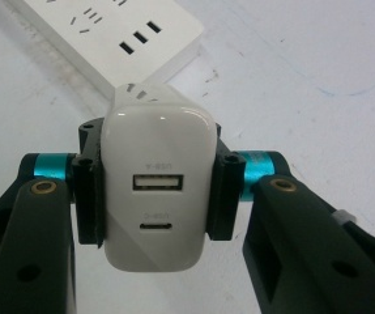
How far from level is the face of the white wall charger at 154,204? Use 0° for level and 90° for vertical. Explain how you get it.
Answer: Normal (right, down, forward): (0.17, 0.35, -0.92)
Up: (0.18, -0.31, -0.93)
Result: 38 degrees
